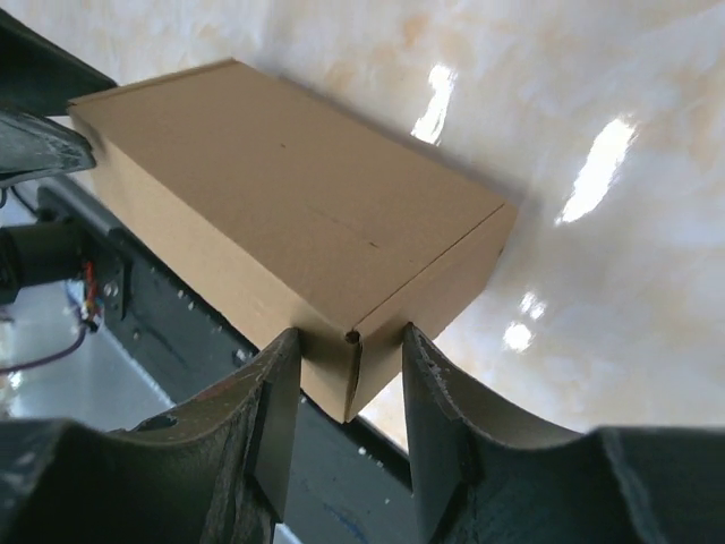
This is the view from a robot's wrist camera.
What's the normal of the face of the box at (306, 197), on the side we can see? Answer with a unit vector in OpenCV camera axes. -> [0.08, -0.68, -0.72]
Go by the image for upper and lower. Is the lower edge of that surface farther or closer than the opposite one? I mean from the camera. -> Closer
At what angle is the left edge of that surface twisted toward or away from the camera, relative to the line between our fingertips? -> 4 degrees toward
